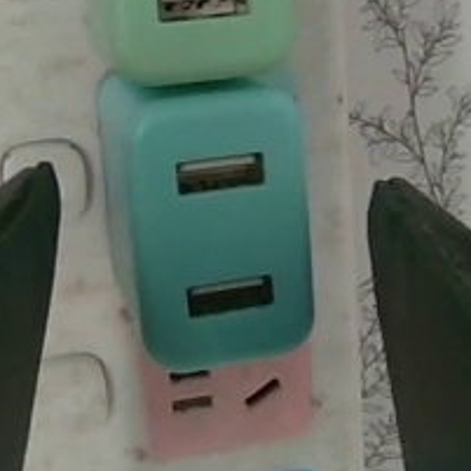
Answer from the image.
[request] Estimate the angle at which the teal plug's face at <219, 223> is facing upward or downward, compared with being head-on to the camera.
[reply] downward by 17 degrees
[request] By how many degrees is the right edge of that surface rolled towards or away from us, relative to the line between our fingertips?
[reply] away from us by 13 degrees
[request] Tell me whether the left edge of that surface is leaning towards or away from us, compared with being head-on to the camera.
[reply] towards us
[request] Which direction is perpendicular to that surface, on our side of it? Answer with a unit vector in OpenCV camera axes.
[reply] [0.23, 0.30, -0.93]
